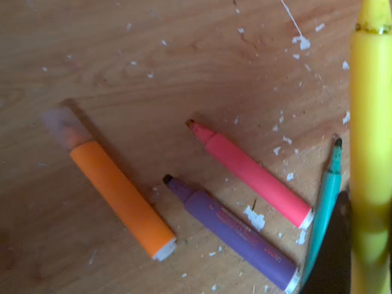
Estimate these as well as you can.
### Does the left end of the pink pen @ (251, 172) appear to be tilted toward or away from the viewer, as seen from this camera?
Away from the viewer.

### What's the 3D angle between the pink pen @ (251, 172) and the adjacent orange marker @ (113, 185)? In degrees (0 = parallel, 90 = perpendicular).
7°.

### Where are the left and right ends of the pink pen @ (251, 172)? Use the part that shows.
(189, 120) and (310, 223)

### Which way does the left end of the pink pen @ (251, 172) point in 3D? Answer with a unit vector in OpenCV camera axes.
[-0.69, -0.65, 0.33]

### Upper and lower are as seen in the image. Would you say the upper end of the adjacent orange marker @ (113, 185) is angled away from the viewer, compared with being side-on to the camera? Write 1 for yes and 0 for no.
1

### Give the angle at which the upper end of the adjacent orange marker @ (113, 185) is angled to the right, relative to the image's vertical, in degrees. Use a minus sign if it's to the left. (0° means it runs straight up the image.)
-39

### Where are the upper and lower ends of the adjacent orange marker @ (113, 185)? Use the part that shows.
(51, 109) and (169, 255)

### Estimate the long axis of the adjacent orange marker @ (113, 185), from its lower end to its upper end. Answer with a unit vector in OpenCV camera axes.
[-0.61, -0.73, 0.31]

